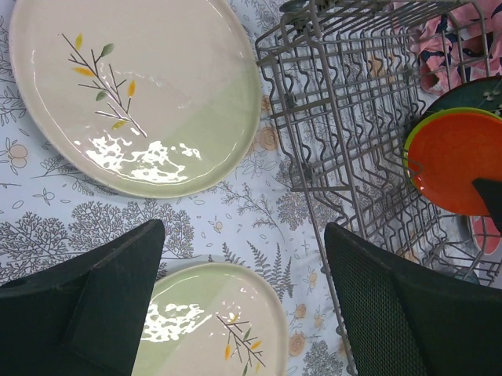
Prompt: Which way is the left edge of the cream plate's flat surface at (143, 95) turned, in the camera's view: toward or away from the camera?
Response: Toward the camera

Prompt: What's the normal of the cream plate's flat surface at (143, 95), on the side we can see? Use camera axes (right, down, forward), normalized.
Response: (0.60, -0.02, -0.80)

